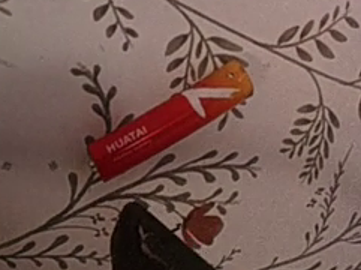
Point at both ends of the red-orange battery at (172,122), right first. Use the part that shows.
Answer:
(249,75) and (92,164)
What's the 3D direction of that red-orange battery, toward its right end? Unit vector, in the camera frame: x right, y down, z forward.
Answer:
x=0.87, y=-0.47, z=0.18
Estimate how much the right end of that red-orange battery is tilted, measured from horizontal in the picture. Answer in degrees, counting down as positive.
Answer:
-30
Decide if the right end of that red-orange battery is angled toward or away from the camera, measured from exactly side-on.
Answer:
Away from the camera.
